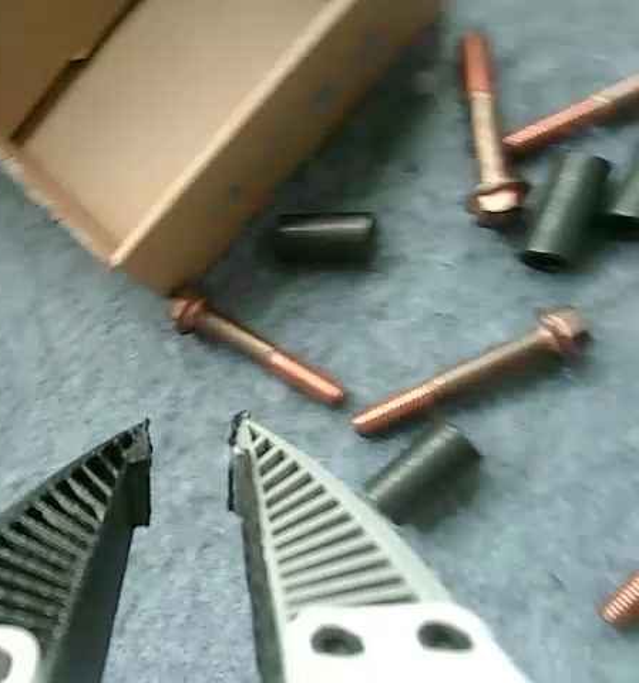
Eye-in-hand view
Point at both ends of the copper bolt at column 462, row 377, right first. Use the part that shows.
column 582, row 320 and column 355, row 428
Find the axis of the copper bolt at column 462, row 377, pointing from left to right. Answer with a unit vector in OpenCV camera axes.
x=0.86, y=-0.48, z=-0.19
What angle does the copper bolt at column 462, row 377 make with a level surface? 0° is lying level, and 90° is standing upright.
5°
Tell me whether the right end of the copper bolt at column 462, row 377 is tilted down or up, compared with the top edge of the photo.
up
